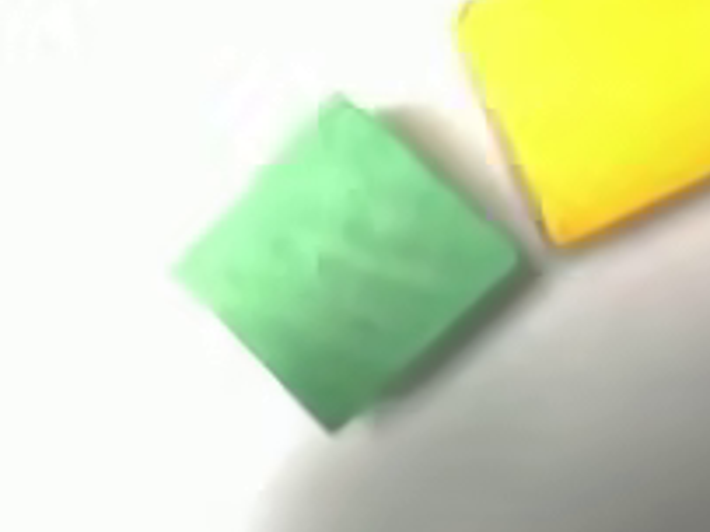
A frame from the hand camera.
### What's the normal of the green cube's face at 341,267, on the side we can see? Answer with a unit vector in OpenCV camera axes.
[-0.06, 0.04, -1.00]

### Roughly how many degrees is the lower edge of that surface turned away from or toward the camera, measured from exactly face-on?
2° away

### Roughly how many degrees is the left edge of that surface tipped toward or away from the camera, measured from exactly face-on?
4° away

